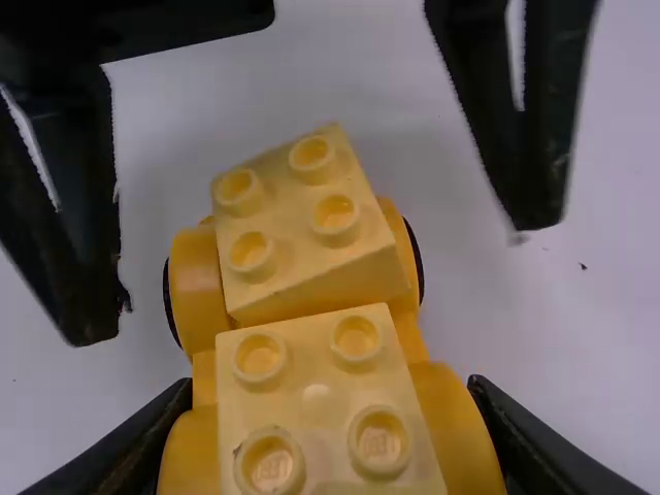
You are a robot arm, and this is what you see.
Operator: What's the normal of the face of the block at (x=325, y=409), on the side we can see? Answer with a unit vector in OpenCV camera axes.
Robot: [-0.03, -0.60, -0.80]
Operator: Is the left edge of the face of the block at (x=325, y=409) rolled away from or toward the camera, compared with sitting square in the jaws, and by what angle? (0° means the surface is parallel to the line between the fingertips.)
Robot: 1 degree away
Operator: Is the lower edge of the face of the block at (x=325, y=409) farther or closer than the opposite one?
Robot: Closer
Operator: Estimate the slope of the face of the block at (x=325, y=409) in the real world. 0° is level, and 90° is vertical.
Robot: 1 degree
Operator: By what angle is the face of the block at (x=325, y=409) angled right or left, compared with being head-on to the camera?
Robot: 3 degrees left
